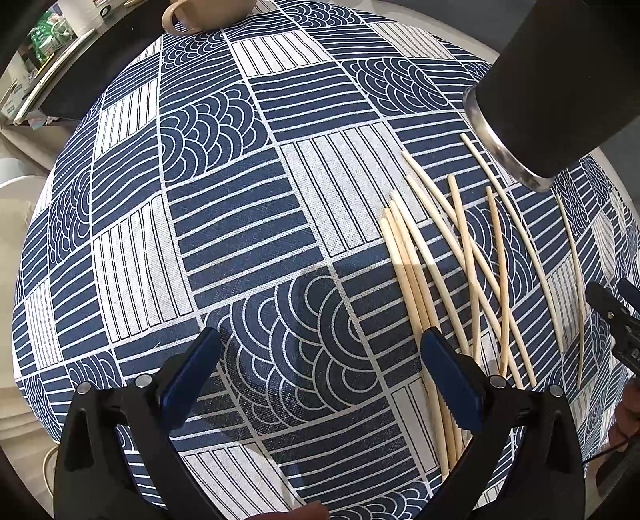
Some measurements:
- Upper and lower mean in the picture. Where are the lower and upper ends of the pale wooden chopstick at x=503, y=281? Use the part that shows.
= x=501, y=377 and x=488, y=186
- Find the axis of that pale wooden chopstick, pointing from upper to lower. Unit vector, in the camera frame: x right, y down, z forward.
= x=0.01, y=0.98, z=-0.18
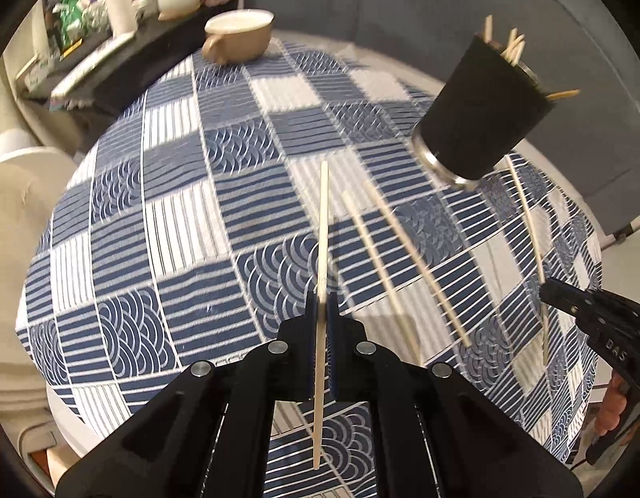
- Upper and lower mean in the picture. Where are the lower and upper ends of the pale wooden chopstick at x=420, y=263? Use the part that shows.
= x=469, y=347 and x=364, y=181
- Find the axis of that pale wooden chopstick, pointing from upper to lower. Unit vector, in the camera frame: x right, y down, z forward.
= x=0.52, y=0.83, z=-0.19
